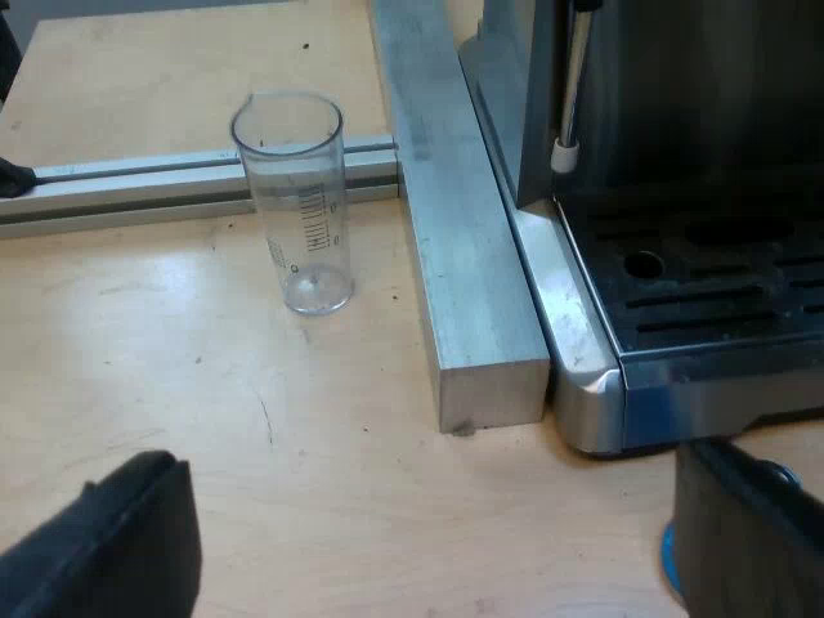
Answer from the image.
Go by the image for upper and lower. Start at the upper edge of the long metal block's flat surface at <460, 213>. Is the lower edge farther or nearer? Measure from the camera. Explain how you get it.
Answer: Normal (right, down, forward): (-0.06, -0.68, -0.73)
Result: nearer
